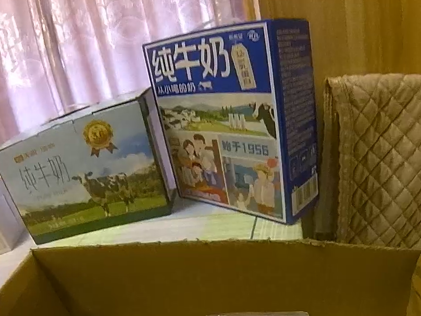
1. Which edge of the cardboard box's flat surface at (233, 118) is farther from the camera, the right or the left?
left
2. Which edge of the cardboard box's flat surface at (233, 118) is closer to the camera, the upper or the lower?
upper
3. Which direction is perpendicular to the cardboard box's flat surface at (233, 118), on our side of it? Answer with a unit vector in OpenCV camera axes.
[-0.64, 0.37, -0.67]
